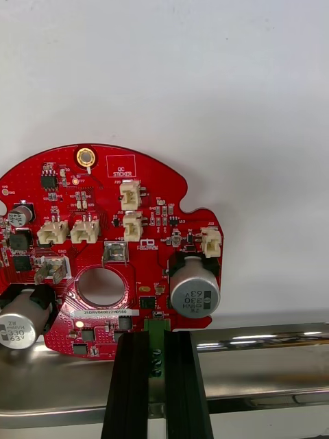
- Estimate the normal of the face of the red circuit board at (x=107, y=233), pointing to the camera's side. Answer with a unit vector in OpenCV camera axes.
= x=0.05, y=0.34, z=-0.94
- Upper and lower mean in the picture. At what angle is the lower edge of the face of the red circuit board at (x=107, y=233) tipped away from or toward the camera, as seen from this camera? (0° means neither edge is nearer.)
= away by 23 deg
